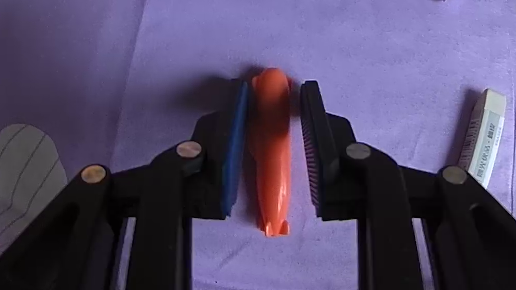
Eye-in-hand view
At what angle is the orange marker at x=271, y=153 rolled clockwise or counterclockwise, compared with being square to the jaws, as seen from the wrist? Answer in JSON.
{"direction": "CCW", "degrees": 2}

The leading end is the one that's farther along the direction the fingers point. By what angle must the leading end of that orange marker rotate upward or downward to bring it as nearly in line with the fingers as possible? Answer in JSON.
{"turn": "down", "degrees": 52}

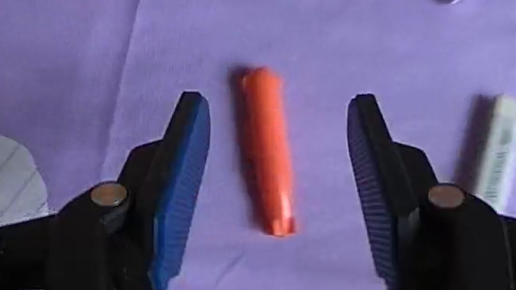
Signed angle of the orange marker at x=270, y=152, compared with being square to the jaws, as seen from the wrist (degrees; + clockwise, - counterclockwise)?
-10

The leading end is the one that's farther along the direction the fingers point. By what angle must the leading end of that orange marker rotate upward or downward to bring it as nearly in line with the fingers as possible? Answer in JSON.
{"turn": "down", "degrees": 49}

